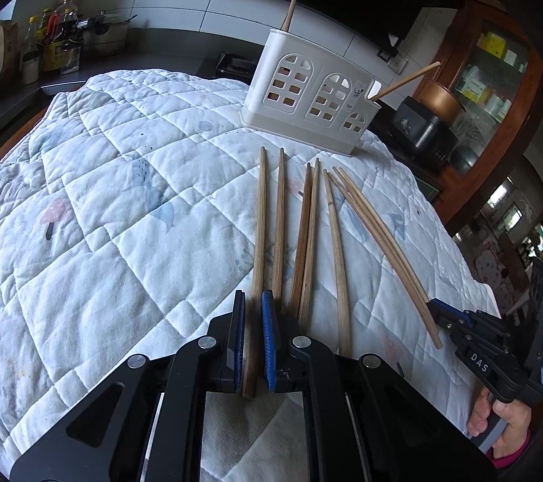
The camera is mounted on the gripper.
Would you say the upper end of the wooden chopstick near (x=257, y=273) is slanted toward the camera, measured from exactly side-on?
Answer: no
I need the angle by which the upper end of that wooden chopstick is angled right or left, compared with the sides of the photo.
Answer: 4 deg right
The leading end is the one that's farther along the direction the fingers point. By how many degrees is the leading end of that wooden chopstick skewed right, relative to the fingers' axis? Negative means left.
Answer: 5
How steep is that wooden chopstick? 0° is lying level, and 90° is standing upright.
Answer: 1 deg
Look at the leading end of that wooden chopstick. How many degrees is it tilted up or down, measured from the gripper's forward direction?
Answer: 36 deg up
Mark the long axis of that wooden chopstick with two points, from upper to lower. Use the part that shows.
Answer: (x=265, y=147) and (x=248, y=398)
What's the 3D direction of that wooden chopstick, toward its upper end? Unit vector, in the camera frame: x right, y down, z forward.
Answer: (0.02, -0.78, 0.63)
